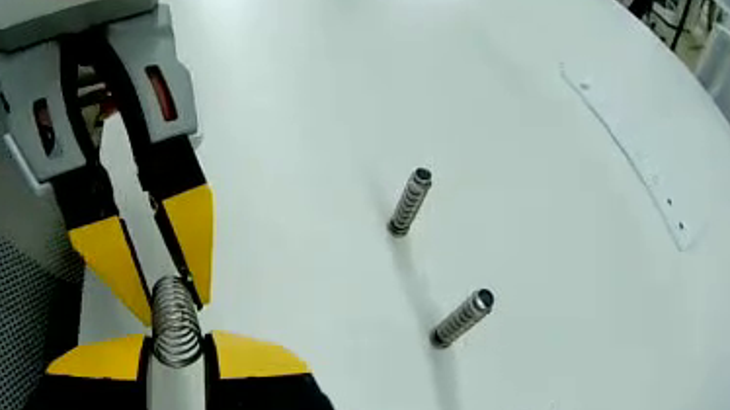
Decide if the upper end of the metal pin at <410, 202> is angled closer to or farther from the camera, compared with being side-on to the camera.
closer to the camera
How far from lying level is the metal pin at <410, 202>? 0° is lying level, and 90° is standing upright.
90°
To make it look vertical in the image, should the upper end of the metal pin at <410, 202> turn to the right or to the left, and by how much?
turn it to the left by 26°
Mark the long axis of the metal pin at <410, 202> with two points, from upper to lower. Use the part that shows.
<425, 168> and <393, 235>
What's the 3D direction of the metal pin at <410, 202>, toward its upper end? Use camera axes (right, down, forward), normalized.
[0.22, -0.60, -0.77]
